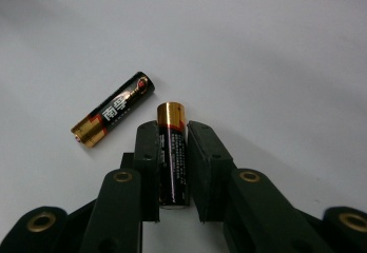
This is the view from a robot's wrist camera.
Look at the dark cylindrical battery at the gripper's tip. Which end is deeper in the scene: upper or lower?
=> the upper end
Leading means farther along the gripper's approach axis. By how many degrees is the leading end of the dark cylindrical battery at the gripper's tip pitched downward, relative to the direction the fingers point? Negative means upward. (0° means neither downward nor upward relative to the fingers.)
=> -52
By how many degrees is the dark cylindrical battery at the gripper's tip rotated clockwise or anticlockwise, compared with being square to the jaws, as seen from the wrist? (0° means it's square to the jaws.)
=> 0°
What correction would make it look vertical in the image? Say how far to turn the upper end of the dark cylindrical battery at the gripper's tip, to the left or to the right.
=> turn it 1° to the right
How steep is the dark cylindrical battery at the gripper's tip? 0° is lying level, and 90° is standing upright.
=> 7°
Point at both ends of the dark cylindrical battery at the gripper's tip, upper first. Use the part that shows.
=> (x=171, y=102) and (x=173, y=208)
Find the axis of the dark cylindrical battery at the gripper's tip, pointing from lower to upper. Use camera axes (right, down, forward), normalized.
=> x=-0.04, y=-0.94, z=0.34
